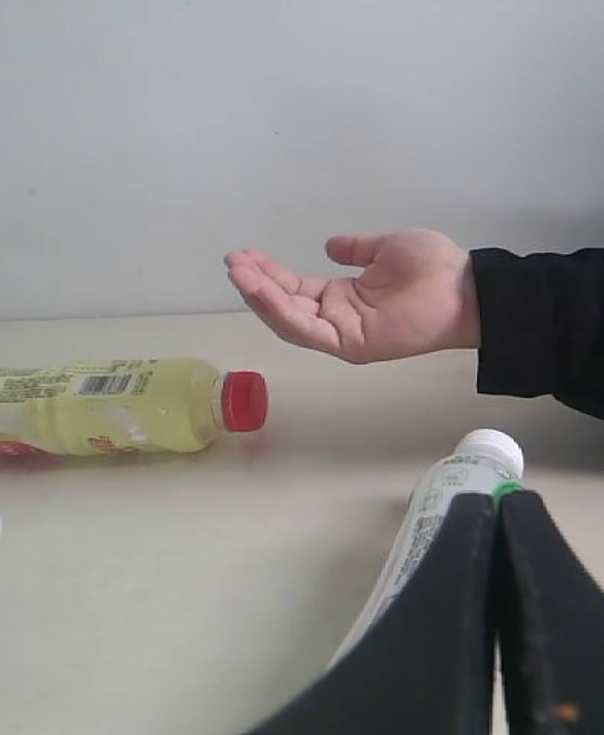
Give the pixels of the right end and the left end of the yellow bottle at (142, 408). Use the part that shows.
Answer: (266, 401) and (0, 415)
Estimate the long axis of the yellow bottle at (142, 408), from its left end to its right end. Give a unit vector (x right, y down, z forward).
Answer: [0.98, -0.04, -0.18]
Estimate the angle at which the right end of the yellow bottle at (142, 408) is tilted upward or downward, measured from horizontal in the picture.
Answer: upward by 3°
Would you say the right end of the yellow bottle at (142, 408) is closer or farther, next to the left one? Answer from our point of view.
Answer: closer
